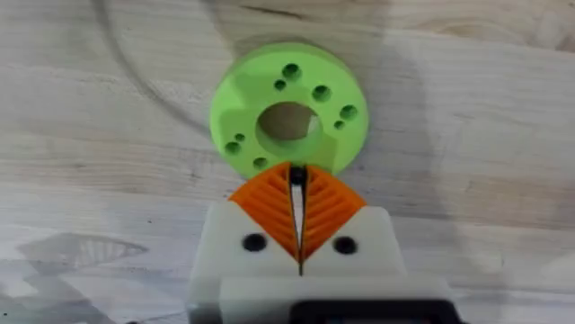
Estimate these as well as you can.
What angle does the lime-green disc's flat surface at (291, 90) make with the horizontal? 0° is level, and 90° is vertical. 2°
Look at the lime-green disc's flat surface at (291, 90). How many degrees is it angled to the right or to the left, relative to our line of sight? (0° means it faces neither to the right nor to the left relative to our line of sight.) 0°
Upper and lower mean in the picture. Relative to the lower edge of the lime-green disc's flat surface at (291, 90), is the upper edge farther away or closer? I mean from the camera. closer
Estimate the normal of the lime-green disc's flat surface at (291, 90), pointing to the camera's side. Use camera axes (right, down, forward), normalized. [0.00, 0.58, -0.82]
